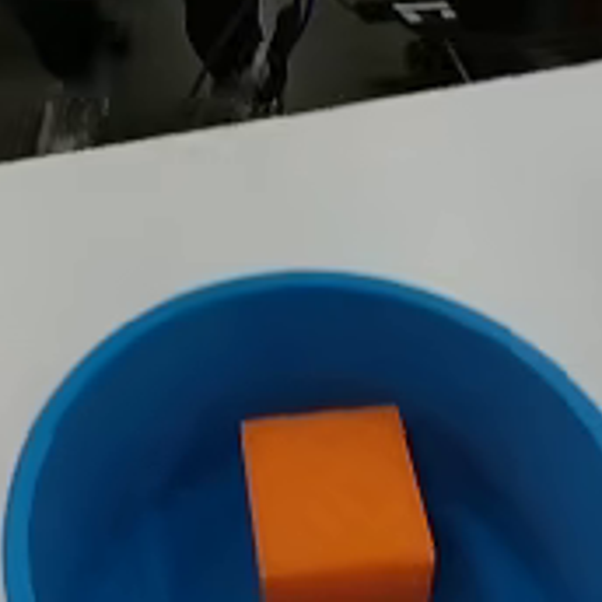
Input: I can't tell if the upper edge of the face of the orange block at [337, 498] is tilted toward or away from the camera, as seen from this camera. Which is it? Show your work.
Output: Normal (right, down, forward): x=0.03, y=-0.66, z=-0.75
Result: away
